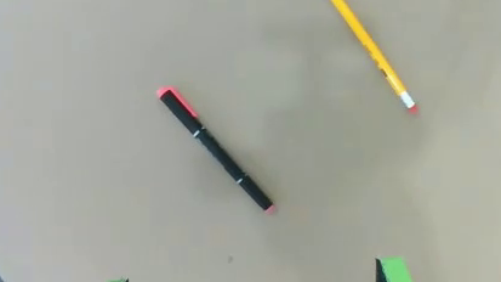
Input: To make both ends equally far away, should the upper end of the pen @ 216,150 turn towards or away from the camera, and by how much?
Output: Turn it towards the camera by 3°
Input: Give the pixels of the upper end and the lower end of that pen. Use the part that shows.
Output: 161,87 and 272,212
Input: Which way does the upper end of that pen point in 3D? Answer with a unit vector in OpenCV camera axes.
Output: x=-0.67, y=-0.74, z=0.02
